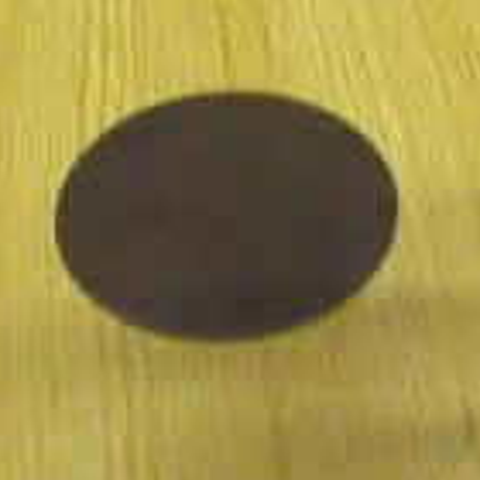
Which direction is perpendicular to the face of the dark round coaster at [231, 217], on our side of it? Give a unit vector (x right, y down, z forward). (-0.03, -0.60, -0.80)
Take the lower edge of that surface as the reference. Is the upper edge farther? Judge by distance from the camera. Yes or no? yes
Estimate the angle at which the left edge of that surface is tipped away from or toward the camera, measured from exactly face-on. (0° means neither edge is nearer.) away by 3°
